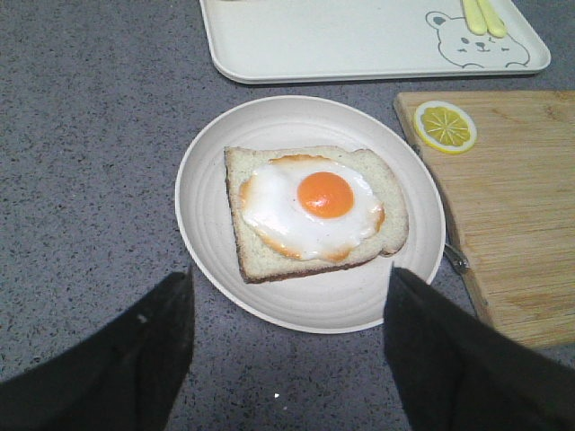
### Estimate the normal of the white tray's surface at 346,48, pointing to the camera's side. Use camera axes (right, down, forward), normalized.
[0.18, -0.50, -0.85]

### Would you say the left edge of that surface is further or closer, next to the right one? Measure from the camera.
closer

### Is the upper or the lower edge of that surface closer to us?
lower

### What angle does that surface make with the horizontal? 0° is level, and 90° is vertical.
0°

